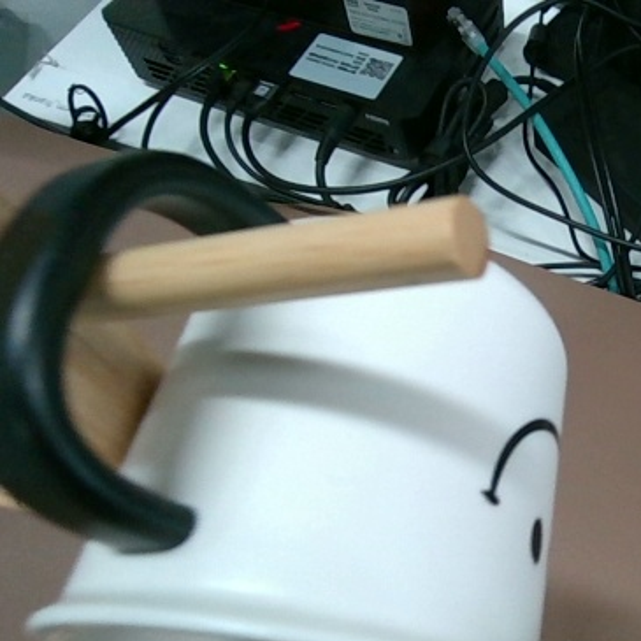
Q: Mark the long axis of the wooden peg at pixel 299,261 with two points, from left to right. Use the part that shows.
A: 75,294 and 488,234
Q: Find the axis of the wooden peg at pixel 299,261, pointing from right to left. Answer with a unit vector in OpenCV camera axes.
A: (-0.77, 0.10, 0.63)
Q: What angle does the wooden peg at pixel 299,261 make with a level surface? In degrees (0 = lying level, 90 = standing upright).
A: 22°.
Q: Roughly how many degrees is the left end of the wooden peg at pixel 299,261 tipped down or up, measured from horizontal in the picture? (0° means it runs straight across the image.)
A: 8° down.
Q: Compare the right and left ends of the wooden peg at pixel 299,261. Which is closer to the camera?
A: Right.
